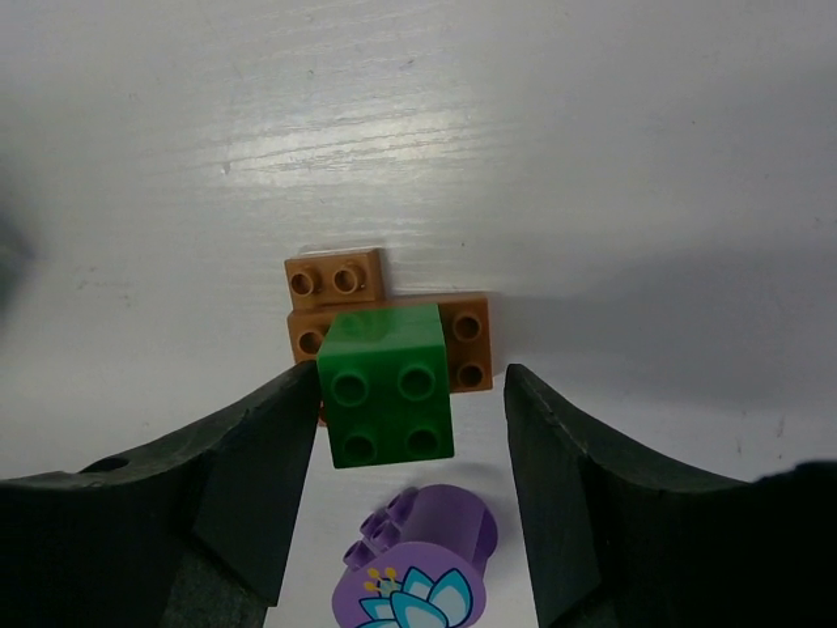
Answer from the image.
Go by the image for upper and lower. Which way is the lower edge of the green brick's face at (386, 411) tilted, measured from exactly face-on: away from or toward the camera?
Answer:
Away
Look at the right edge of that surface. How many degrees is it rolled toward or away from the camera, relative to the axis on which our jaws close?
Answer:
0°
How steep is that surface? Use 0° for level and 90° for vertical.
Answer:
15°
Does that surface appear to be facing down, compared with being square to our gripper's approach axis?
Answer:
No
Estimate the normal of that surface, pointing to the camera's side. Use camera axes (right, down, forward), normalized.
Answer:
x=-0.04, y=0.20, z=-0.98
